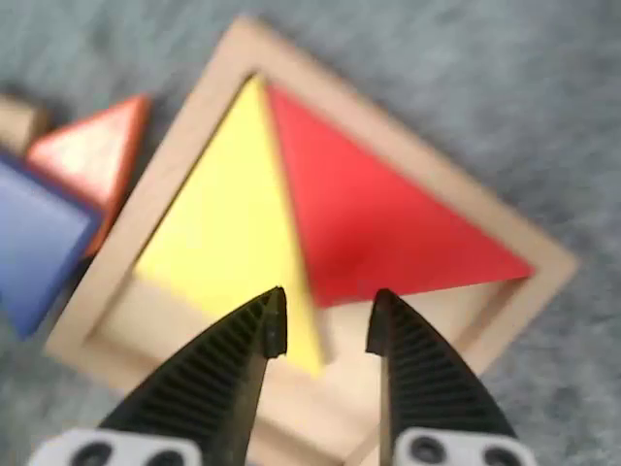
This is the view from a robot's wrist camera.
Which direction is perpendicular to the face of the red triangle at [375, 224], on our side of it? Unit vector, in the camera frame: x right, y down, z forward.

x=-0.06, y=0.31, z=-0.95

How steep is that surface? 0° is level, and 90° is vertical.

5 degrees

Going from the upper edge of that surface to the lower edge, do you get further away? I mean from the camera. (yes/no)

yes

